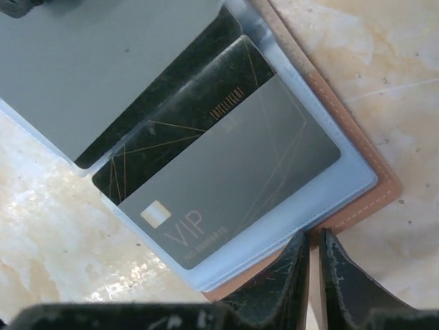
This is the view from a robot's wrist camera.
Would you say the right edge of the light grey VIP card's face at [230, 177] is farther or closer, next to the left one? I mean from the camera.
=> Closer
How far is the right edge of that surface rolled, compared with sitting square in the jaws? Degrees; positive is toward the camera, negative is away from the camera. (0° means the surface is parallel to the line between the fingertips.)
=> 3
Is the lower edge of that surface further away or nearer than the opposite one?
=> Further away
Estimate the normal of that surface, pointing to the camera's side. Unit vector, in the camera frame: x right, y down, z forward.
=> [-0.30, 0.36, -0.88]
